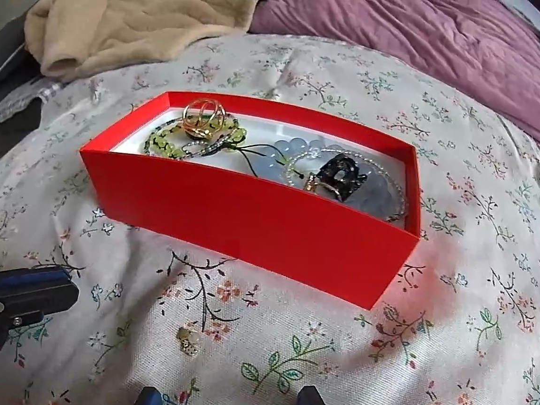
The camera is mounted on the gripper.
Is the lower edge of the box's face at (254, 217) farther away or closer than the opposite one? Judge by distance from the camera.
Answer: Farther away
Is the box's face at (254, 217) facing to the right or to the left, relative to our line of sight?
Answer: Left
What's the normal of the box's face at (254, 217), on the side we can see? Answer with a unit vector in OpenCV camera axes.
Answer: x=-0.36, y=0.55, z=-0.76
